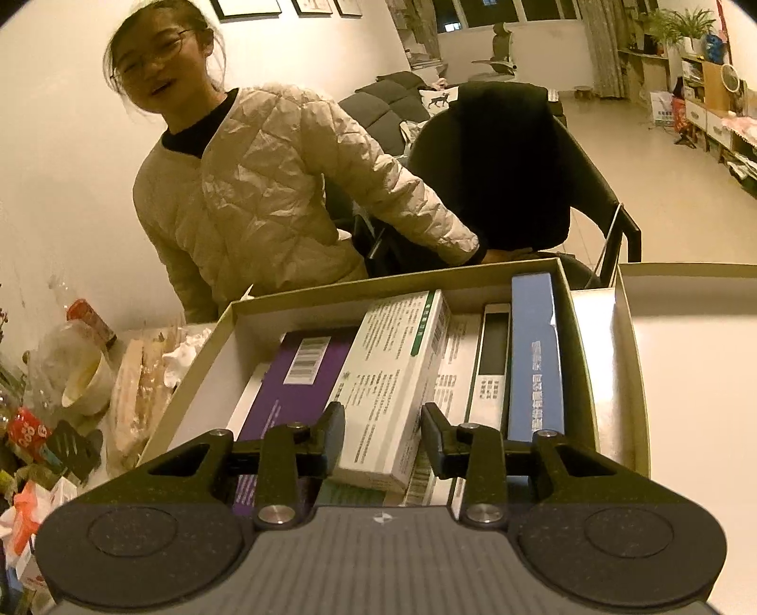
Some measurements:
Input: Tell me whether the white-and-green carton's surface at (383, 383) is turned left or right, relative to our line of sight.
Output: left
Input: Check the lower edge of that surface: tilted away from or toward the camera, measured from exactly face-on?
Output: toward
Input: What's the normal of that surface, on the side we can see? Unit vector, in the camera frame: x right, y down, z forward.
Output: (-0.42, -0.70, -0.58)
